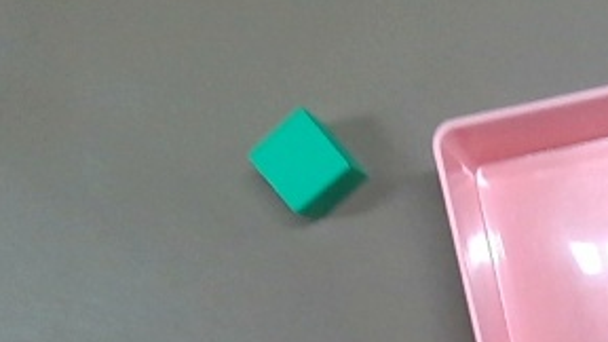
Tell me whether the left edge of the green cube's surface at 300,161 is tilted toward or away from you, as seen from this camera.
away from me

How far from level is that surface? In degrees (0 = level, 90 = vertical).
2°

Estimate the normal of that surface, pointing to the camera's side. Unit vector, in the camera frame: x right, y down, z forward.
(-0.33, -0.08, -0.94)

